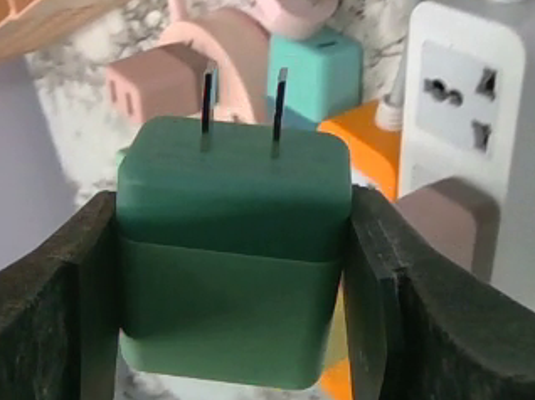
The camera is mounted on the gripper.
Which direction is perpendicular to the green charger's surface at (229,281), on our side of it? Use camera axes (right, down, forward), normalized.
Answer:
x=-0.04, y=0.49, z=-0.87
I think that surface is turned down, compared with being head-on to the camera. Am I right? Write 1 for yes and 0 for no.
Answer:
1
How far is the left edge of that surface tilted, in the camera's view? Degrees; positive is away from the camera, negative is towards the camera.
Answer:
6
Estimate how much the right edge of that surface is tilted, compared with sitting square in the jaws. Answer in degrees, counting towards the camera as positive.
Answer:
3
